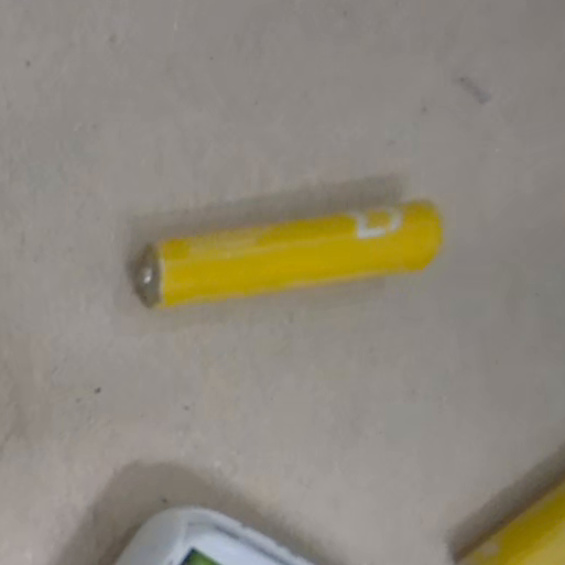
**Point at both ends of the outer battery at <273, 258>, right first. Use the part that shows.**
<441, 232> and <133, 280>

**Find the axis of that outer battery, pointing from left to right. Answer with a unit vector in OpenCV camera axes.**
x=0.88, y=-0.06, z=0.46

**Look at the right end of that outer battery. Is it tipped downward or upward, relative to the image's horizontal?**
upward

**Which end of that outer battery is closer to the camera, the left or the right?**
the left end

